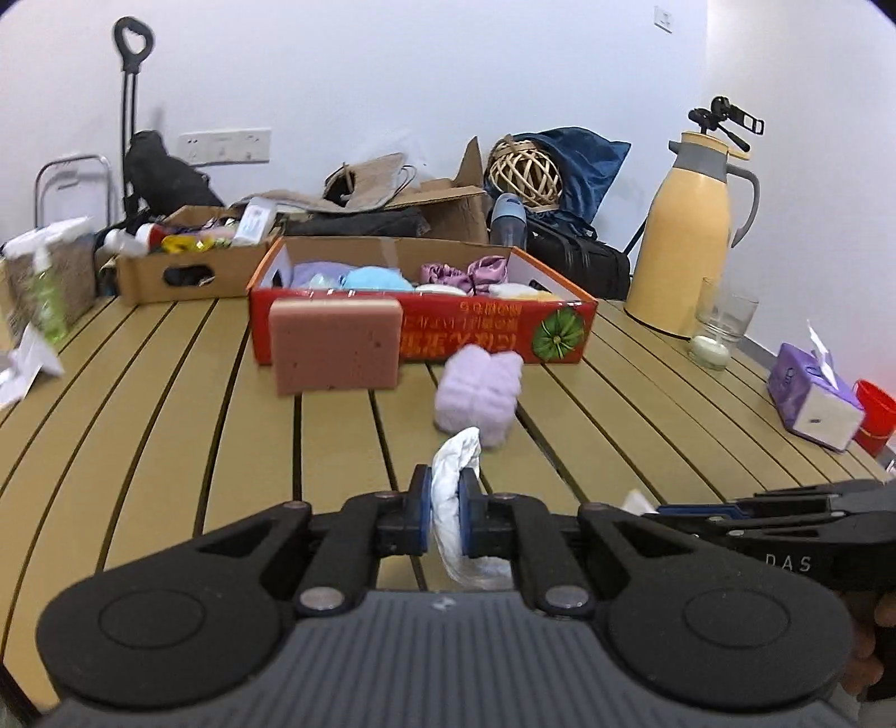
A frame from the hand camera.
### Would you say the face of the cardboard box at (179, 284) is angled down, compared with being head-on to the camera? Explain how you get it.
Normal (right, down, forward): [0.29, 0.51, -0.81]
Result: Yes

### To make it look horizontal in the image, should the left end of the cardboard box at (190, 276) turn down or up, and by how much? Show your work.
Ends: left (116, 284); right (266, 271)
Result: Turn it up by 5 degrees

